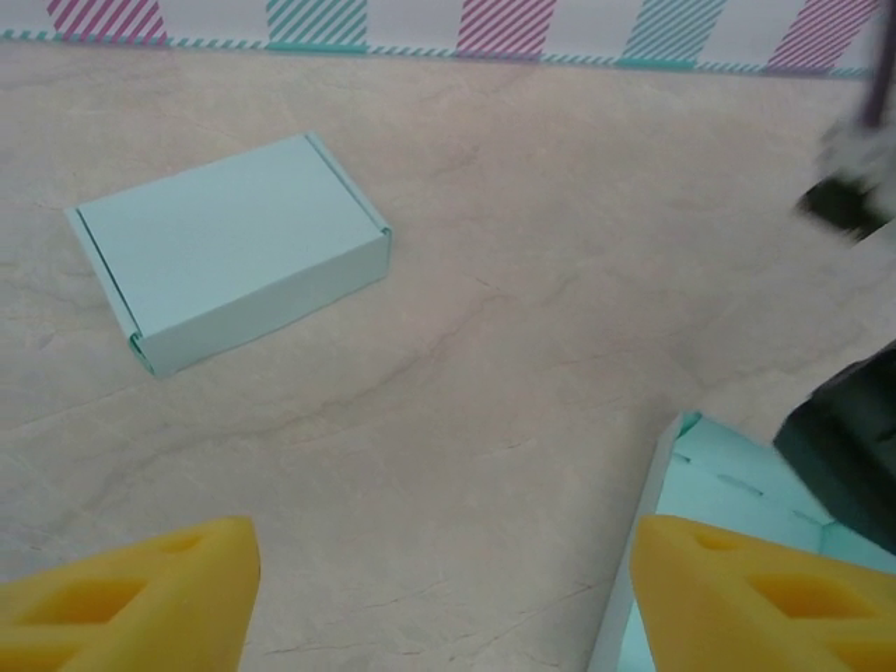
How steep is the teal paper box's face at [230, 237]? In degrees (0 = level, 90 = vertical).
1°
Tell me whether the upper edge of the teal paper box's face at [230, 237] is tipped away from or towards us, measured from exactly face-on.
away from us
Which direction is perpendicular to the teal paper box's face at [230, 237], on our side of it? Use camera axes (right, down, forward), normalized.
(0.15, -0.52, -0.84)
